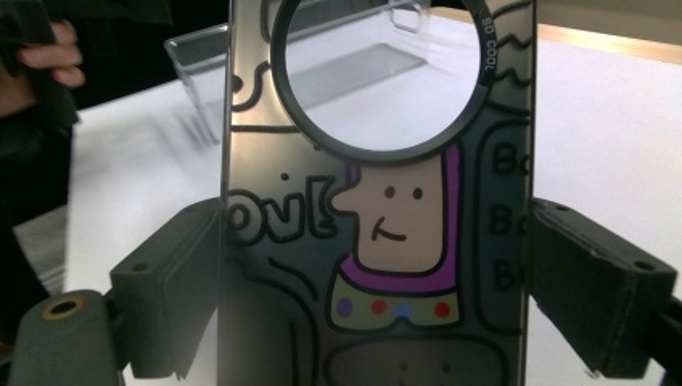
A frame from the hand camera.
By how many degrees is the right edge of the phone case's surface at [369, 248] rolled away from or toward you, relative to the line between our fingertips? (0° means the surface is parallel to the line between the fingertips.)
1 degree toward
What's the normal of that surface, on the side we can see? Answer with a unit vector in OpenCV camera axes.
x=-0.02, y=0.01, z=-1.00
